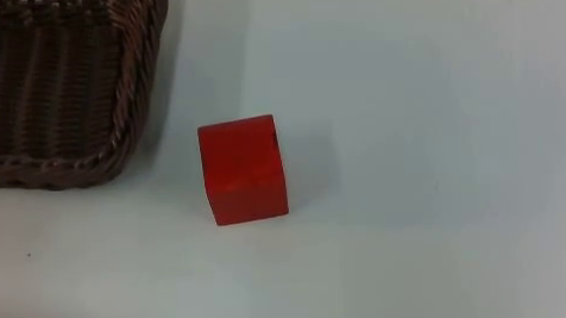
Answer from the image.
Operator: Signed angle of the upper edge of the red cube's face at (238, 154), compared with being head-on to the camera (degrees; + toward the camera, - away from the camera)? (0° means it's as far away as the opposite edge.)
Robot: -31
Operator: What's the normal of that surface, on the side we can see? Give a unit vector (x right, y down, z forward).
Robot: x=-0.07, y=-0.51, z=-0.86
